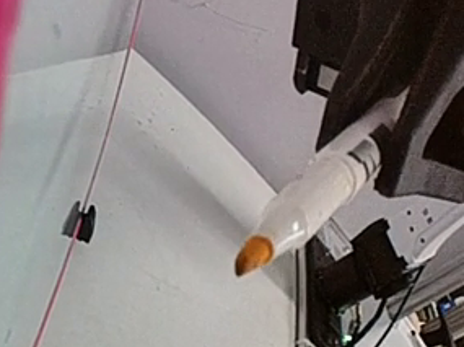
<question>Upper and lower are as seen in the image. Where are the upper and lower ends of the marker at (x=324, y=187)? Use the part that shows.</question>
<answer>(x=402, y=89) and (x=240, y=278)</answer>
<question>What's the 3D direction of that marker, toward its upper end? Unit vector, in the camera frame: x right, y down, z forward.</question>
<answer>(0.51, -0.40, 0.76)</answer>
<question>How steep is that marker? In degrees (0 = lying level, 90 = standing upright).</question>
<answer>19°</answer>
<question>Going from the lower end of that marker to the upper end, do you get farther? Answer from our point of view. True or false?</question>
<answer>true</answer>
